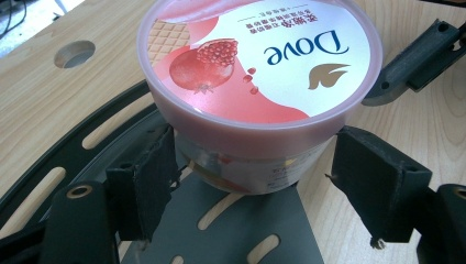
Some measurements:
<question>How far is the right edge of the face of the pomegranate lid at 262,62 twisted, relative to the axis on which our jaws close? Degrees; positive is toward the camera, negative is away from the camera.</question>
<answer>0</answer>
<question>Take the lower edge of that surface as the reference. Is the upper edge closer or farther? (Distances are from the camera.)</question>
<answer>farther</answer>
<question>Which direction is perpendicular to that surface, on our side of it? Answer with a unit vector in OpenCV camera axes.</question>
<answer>x=0.00, y=-0.47, z=-0.88</answer>
